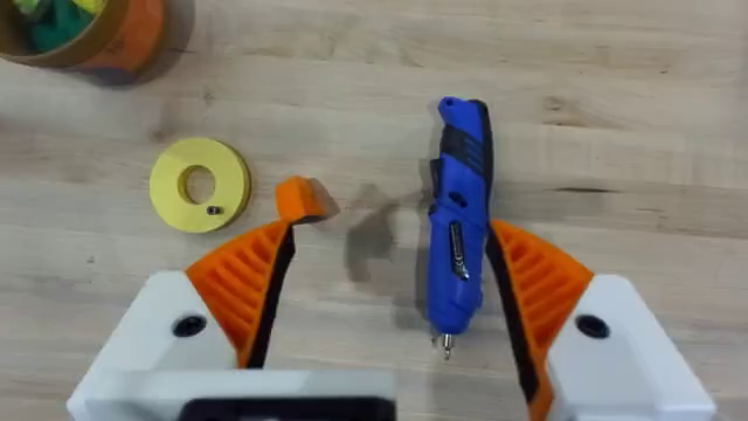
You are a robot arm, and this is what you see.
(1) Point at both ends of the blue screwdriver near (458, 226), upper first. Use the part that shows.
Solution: (468, 97) and (447, 358)
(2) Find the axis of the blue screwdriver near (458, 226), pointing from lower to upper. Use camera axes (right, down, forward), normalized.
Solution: x=0.09, y=-1.00, z=0.03
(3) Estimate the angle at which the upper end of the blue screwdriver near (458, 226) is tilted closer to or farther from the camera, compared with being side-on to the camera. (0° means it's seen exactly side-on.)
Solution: farther from the camera by 1 deg
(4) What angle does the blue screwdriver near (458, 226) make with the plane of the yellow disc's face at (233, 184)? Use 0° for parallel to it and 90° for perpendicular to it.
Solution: 2 deg
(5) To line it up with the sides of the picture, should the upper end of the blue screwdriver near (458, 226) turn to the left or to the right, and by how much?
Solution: turn it to the left by 5 deg
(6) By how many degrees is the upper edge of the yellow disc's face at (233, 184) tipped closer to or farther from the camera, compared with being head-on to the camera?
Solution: farther from the camera by 3 deg
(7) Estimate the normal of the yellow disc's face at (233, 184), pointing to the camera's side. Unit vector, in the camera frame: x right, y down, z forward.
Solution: x=-0.06, y=0.00, z=-1.00
